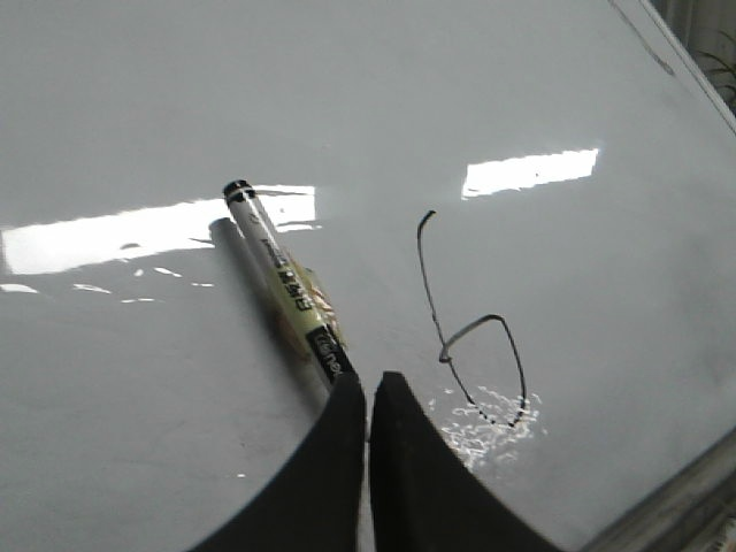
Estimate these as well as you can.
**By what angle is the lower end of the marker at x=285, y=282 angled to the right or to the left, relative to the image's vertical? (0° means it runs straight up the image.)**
29 degrees right

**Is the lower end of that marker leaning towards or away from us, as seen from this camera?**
towards

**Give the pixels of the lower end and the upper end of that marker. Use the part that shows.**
x=340, y=379 and x=229, y=183

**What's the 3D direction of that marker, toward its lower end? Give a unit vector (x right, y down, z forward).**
[0.51, 0.84, -0.19]

